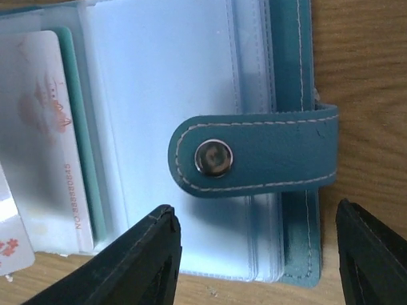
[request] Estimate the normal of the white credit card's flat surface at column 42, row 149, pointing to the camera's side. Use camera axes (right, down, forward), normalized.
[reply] [-0.44, 0.29, -0.85]
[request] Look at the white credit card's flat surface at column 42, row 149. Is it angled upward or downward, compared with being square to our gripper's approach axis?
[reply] up
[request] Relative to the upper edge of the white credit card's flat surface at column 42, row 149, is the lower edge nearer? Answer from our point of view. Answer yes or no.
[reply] no
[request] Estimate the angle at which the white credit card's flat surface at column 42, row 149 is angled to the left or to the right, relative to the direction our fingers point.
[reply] left by 17 degrees
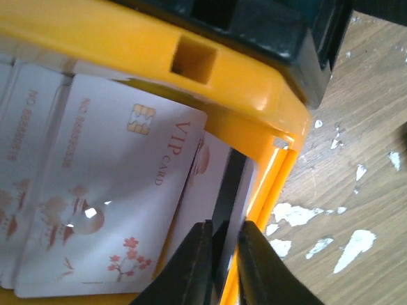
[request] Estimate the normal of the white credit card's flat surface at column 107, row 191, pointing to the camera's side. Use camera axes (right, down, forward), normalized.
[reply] [0.27, 0.29, -0.92]
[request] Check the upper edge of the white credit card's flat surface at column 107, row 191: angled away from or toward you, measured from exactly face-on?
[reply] toward
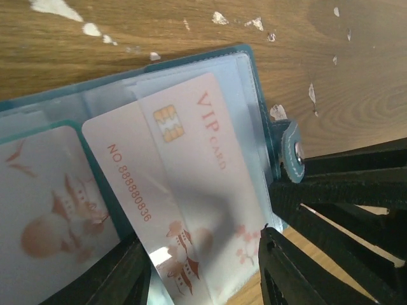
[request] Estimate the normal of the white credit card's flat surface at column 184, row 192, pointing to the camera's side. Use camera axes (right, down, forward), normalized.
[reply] [0.62, 0.01, -0.79]
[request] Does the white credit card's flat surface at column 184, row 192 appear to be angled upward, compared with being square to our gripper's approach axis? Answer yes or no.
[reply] yes
